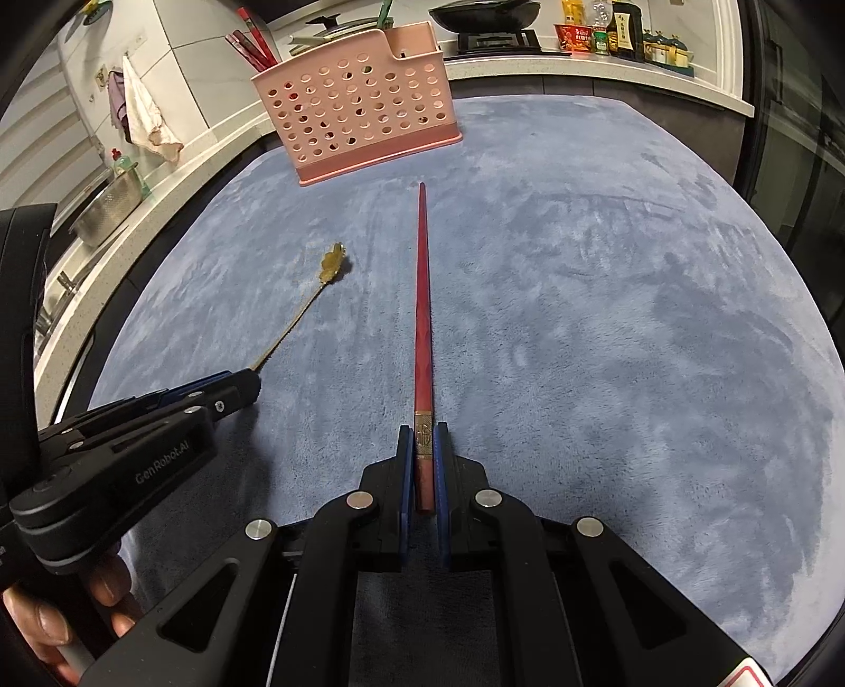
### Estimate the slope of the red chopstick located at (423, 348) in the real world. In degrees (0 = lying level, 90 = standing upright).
2 degrees

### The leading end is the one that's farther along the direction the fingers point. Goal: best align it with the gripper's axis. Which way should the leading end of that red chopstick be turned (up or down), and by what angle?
turn it 40 degrees down

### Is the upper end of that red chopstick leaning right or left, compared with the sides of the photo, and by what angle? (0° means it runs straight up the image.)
0 degrees

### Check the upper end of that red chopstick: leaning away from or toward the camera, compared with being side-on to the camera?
away from the camera

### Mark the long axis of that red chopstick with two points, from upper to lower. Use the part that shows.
(422, 183) and (424, 512)

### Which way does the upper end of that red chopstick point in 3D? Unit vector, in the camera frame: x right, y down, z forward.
x=0.00, y=-0.79, z=0.61

